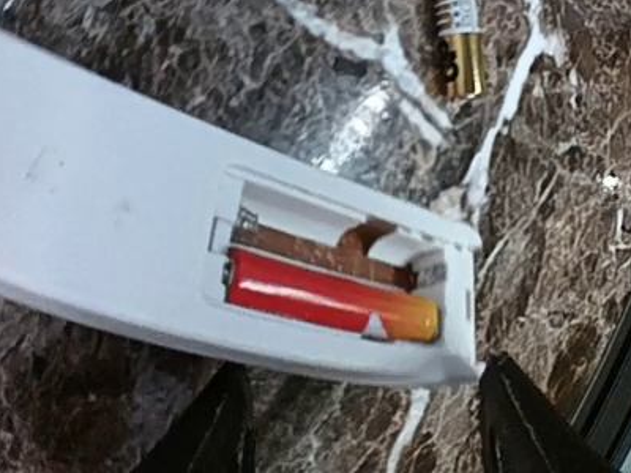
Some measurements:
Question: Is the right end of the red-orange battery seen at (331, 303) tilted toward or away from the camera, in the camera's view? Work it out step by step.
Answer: Ends: right (440, 328); left (223, 272)
Axis, left to right (right, down, forward): [0.85, 0.28, 0.43]
Result: away

